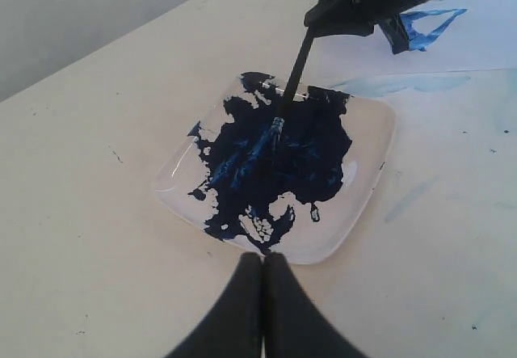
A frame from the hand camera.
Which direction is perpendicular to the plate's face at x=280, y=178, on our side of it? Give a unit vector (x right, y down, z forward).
x=-0.17, y=-0.56, z=-0.81
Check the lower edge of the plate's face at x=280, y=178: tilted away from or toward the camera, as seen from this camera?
toward
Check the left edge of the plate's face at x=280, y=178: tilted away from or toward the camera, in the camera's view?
away
